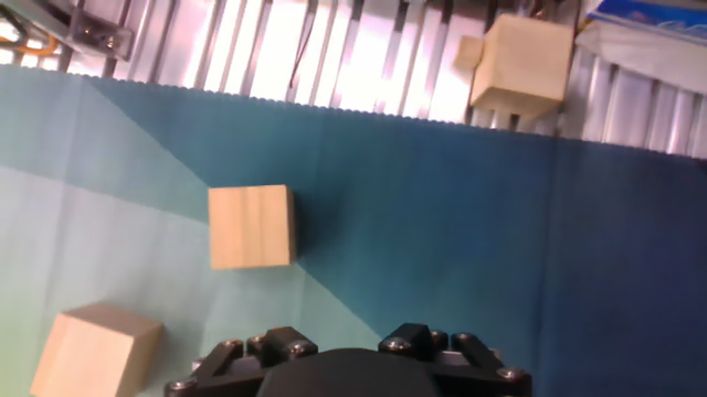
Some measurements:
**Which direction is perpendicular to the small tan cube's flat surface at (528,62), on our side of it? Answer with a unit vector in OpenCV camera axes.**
[0.00, -0.09, -1.00]

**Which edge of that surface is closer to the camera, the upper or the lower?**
Lower.

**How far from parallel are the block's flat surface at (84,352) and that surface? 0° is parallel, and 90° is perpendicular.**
2°.

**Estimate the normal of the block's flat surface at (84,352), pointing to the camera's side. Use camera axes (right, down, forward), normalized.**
[0.03, -0.07, -1.00]

